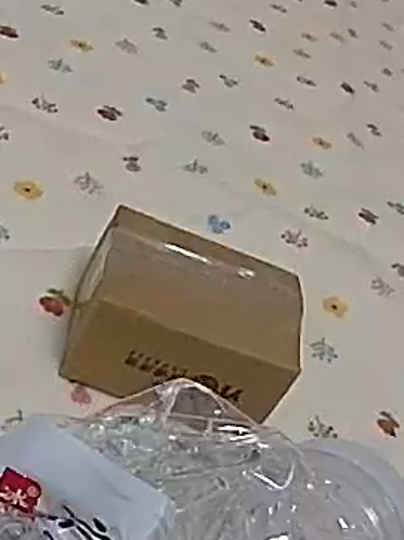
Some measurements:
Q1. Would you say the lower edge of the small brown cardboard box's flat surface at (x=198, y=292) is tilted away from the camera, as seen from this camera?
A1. nope

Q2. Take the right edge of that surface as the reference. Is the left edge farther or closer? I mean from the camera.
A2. closer

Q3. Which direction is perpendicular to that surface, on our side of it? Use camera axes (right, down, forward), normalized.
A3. [0.40, -0.68, -0.61]

